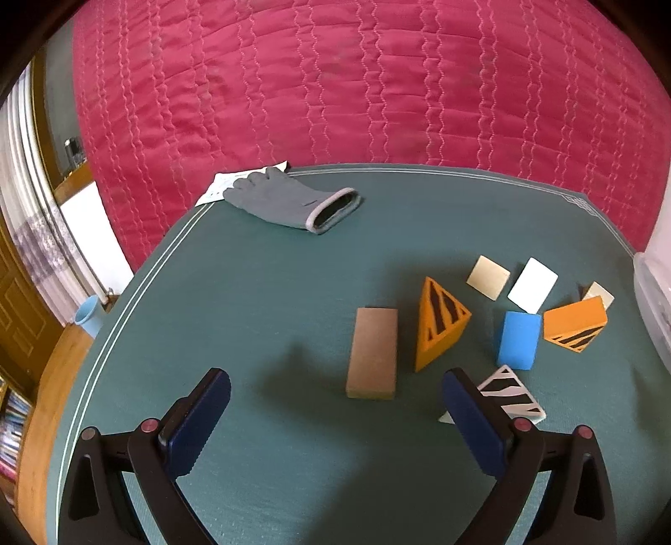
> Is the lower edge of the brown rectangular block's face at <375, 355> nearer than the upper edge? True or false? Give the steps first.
Normal (right, down, forward): (-0.10, -0.73, -0.68)
Result: true
